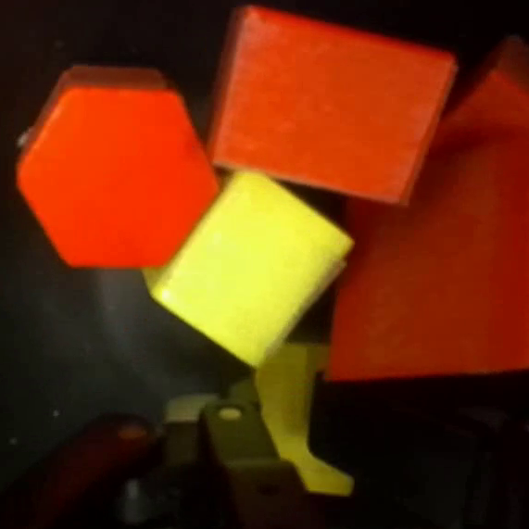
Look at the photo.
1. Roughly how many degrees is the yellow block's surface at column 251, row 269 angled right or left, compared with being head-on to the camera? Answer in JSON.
{"direction": "right", "degrees": 7}
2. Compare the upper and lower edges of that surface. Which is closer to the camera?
Upper.
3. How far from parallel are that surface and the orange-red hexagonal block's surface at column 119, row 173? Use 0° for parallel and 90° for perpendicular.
18°.
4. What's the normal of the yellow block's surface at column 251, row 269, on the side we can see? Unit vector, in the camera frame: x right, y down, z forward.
x=0.13, y=0.25, z=-0.96
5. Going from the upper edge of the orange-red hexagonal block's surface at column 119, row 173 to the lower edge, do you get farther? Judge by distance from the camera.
Yes.
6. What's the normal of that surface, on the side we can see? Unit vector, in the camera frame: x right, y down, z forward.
x=0.23, y=0.51, z=-0.83
